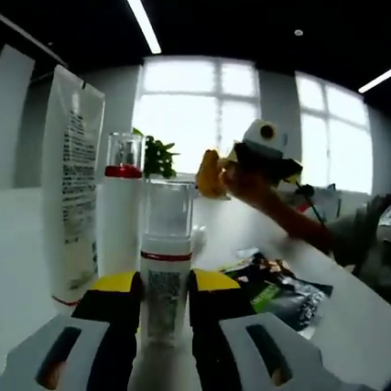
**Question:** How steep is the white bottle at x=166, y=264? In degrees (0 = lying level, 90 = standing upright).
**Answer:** 86 deg

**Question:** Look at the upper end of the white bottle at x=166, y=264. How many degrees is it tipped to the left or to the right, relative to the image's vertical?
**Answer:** To the right by 1 deg

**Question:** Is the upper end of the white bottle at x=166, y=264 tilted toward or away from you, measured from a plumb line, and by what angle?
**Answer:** Away from me by 2 deg

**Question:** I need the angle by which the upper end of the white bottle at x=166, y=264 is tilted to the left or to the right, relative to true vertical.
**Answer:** To the left by 4 deg

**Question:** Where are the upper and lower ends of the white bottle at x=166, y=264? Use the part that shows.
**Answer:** x=168, y=180 and x=163, y=346

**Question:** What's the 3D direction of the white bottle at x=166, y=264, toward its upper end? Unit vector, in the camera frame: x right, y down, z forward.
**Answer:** x=0.02, y=-1.00, z=-0.07

